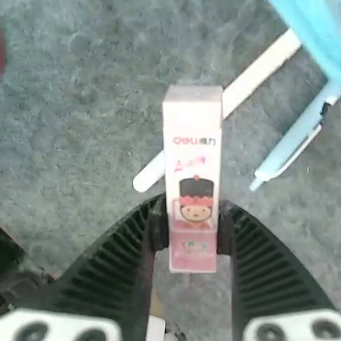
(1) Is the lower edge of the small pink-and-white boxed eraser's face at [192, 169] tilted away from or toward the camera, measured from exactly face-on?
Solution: Away
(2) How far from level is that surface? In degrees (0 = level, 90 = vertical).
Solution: 13 degrees
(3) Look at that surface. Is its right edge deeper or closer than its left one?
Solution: Closer
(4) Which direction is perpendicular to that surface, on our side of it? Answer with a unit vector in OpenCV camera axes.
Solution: [-0.22, 0.50, -0.84]
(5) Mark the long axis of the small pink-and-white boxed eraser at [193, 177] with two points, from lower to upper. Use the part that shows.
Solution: [196, 273] and [191, 85]
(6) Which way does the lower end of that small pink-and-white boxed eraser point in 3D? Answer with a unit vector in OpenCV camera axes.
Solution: [0.06, 0.86, 0.50]
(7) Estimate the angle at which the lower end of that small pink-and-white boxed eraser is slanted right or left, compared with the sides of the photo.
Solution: 2 degrees right
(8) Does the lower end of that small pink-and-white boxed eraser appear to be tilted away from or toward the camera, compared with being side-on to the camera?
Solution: Away
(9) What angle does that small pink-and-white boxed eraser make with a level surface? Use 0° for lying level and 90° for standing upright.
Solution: 8 degrees
